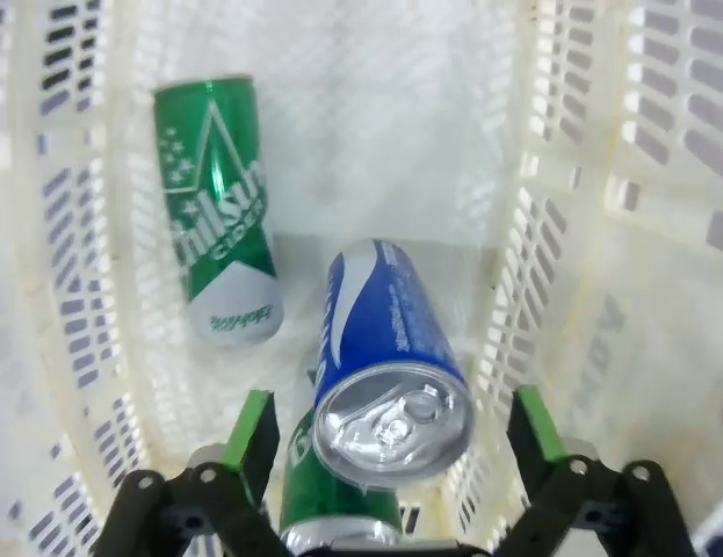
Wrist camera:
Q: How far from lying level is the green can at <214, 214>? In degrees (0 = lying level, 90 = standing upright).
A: 2°
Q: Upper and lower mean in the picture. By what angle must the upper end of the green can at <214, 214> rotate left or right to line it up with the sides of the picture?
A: turn it 12° right
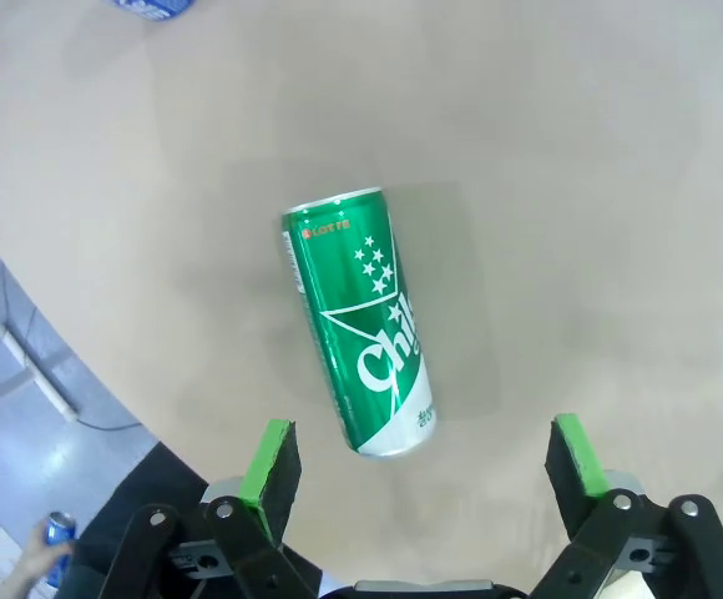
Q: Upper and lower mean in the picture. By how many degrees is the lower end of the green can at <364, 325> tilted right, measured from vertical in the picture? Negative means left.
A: 15
